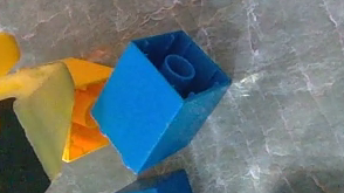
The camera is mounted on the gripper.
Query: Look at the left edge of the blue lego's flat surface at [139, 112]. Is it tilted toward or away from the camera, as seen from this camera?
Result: away
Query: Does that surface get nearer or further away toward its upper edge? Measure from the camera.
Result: nearer
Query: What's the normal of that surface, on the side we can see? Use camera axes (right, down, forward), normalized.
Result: x=-0.63, y=0.23, z=-0.74
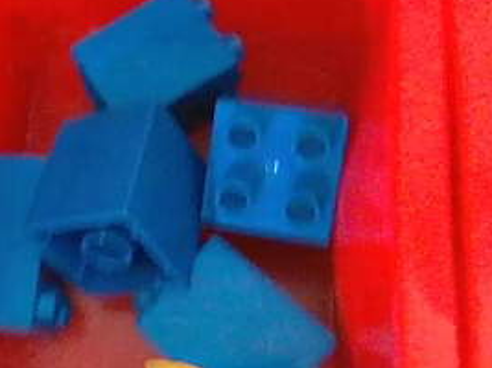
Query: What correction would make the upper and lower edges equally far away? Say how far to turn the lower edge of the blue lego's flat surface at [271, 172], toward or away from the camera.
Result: turn it 6 degrees toward the camera
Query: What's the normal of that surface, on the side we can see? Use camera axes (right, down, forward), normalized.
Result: x=-0.02, y=0.12, z=-0.99
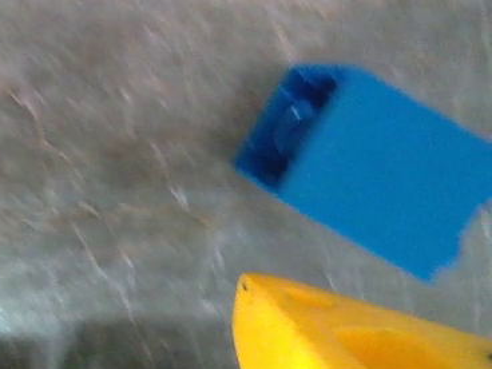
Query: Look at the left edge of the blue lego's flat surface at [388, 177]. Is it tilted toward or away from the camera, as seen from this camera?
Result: toward
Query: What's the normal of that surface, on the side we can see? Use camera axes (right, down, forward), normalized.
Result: x=0.31, y=0.25, z=-0.92
